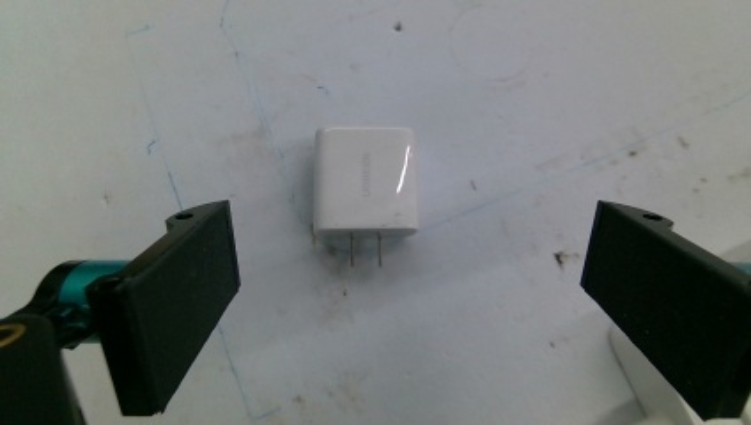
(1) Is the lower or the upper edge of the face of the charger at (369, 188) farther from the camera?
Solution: upper
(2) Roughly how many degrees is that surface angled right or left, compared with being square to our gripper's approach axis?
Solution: 2° right
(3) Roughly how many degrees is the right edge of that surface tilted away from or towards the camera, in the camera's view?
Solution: 0°
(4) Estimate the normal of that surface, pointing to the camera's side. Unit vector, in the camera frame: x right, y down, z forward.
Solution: [0.02, -0.20, -0.98]
